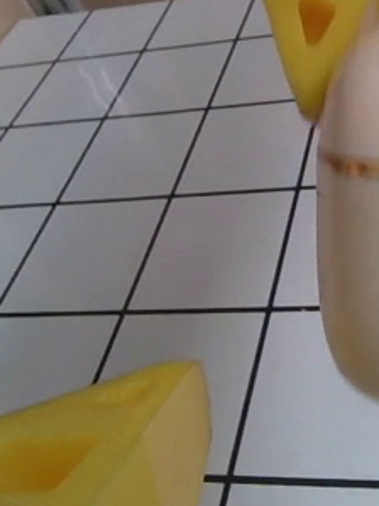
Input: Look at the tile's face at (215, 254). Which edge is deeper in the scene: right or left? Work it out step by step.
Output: Normal (right, down, forward): x=-0.39, y=-0.61, z=-0.69
Result: Left
